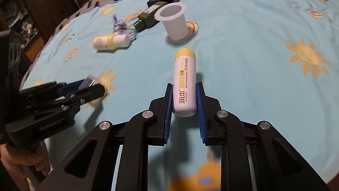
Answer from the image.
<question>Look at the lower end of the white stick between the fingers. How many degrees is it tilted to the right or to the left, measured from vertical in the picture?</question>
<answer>1 degree left</answer>
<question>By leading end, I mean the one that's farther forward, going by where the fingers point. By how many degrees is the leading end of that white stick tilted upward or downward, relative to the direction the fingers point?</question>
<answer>34 degrees up</answer>
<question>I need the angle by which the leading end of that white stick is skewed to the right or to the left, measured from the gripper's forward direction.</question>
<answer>1 degree right</answer>
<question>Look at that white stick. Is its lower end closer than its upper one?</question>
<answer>Yes</answer>
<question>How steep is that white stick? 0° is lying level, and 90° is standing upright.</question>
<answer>5 degrees</answer>
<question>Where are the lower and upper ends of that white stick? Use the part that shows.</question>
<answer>column 184, row 117 and column 185, row 48</answer>
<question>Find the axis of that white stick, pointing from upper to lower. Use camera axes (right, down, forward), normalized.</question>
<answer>[-0.07, 0.91, -0.40]</answer>
